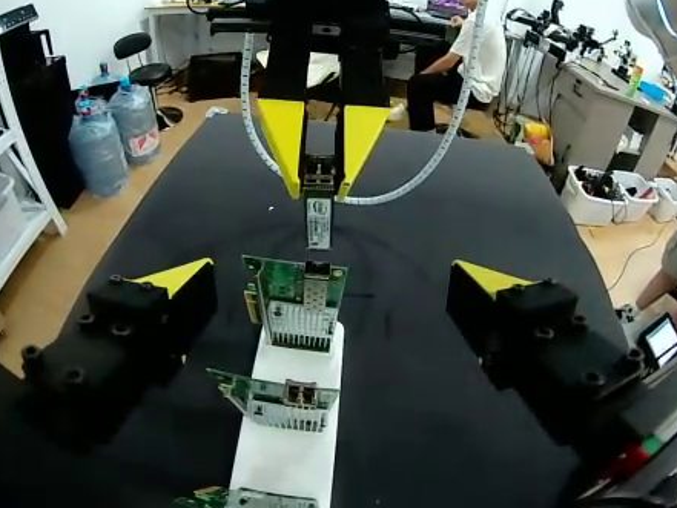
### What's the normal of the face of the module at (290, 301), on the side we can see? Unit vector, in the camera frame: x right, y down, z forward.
x=-0.07, y=0.74, z=-0.67

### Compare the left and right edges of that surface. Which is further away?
The left edge.

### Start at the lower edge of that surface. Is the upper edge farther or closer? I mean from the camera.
Closer.

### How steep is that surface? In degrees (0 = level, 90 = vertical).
86 deg.

